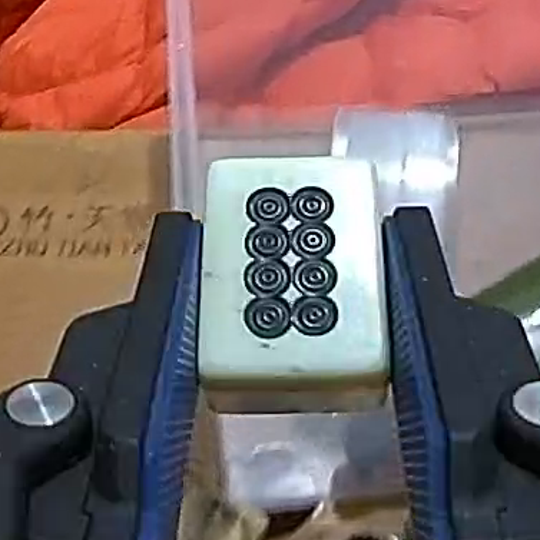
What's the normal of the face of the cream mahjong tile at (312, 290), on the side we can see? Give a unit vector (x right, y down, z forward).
(-0.08, -0.54, -0.84)

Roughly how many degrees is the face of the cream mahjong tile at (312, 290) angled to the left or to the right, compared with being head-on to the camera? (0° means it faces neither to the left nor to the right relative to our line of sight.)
3 degrees left

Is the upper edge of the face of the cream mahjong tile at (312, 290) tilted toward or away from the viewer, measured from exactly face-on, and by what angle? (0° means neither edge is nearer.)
31 degrees away

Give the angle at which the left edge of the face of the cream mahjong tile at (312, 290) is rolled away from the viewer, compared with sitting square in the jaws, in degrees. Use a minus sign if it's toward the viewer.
4

